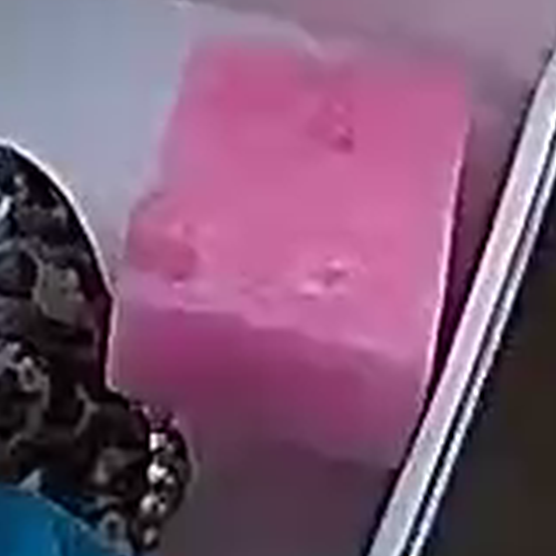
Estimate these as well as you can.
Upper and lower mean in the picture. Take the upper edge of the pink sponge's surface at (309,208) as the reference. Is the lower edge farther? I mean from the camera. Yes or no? No
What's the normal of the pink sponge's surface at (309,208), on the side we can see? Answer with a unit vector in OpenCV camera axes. x=0.05, y=-0.69, z=-0.72
